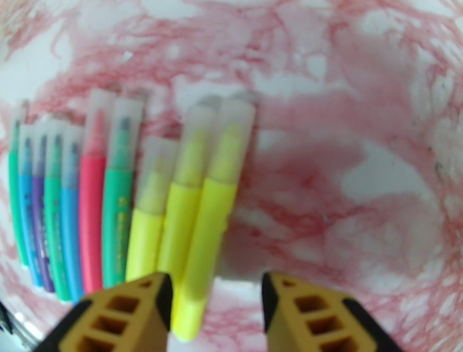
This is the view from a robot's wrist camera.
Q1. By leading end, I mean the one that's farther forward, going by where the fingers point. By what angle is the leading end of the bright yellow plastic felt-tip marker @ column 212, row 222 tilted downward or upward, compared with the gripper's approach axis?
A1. 62° up

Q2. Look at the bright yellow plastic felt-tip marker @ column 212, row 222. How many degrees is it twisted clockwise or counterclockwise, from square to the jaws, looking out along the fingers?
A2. 15° CW

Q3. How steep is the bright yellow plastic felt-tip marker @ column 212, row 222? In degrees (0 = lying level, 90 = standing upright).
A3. 5°

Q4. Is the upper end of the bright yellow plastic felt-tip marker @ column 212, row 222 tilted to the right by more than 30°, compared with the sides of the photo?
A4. no

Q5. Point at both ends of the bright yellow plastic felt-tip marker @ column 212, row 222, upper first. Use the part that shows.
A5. column 241, row 99 and column 182, row 340

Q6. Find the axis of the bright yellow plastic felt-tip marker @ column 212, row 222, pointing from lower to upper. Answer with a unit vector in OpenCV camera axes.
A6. [0.23, -0.97, -0.02]

